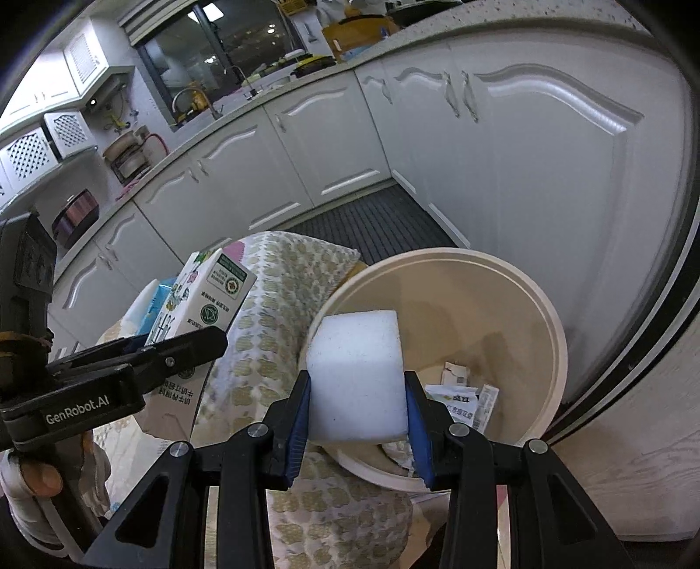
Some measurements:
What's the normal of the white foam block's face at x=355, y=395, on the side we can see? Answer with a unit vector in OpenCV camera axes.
x=-0.15, y=-0.59, z=-0.79
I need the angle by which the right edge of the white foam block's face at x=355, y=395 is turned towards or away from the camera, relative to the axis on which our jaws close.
9° towards
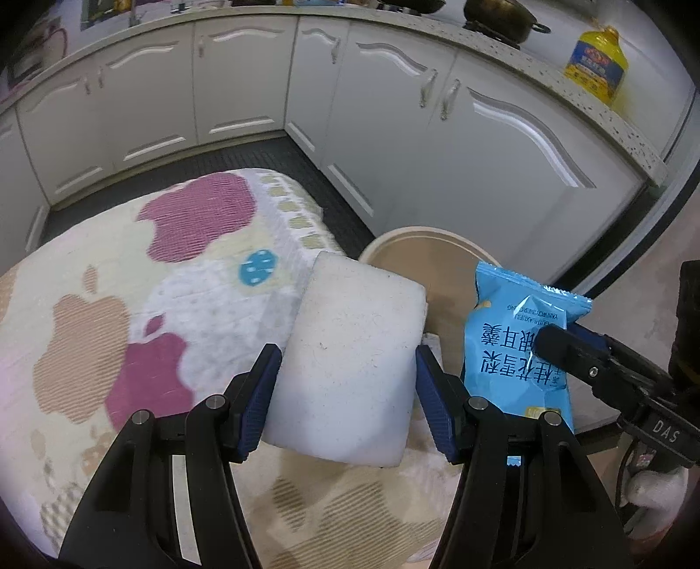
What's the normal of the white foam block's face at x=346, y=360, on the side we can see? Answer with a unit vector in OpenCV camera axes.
x=0.26, y=-0.41, z=-0.88
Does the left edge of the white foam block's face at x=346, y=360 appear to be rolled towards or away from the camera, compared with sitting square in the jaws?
towards
